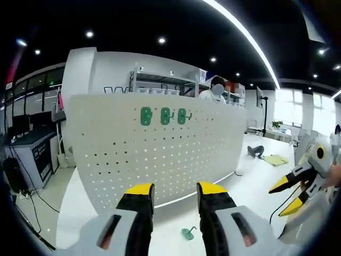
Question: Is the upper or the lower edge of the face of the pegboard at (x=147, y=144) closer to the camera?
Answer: The upper edge.

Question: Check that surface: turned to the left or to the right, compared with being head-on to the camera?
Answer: To the right.

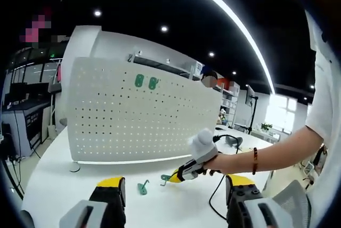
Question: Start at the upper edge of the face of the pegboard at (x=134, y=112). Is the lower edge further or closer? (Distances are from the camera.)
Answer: Further.

